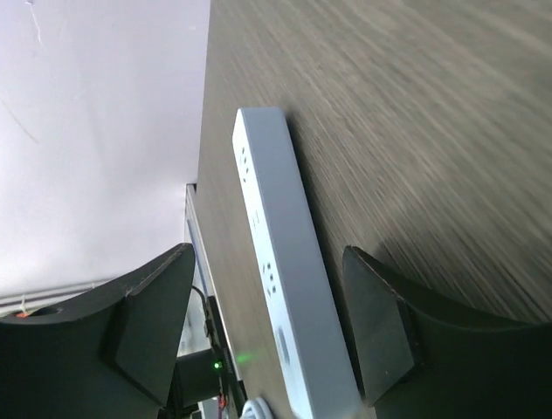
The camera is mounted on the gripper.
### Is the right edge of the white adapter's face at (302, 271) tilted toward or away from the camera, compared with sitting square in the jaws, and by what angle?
Away by 7 deg.

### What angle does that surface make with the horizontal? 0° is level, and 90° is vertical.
78 deg.

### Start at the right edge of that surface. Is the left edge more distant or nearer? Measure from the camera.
Nearer.

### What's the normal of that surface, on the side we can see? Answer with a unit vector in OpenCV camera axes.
x=0.13, y=-0.25, z=-0.96

